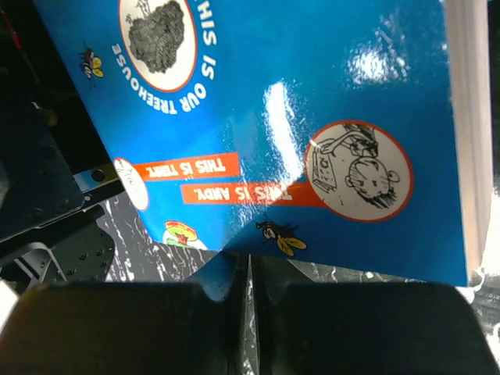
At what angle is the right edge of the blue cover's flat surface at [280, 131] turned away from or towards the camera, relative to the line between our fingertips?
31° towards
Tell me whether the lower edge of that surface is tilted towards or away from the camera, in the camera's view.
away
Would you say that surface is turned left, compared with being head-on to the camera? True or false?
true
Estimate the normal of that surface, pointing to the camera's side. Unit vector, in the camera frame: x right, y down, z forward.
[-0.52, 0.46, -0.72]
